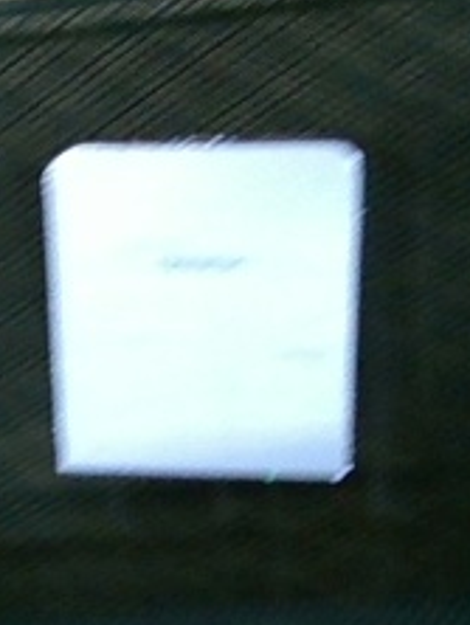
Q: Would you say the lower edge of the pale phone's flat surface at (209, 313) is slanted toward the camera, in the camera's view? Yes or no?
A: no
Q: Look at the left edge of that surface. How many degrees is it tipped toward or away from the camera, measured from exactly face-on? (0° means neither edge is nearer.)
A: away from the camera by 3 deg
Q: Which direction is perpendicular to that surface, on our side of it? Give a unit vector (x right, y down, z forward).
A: (-0.02, 0.24, -0.97)
